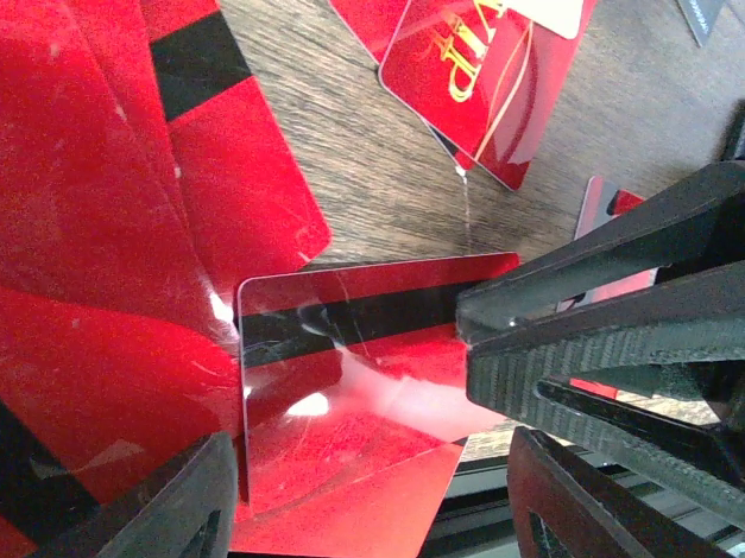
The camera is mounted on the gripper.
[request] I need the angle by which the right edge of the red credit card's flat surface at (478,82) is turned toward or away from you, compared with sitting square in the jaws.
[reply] 33 degrees away from me
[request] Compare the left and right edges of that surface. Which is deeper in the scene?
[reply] the right edge
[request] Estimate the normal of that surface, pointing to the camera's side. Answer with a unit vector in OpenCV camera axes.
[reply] x=0.55, y=0.16, z=-0.82
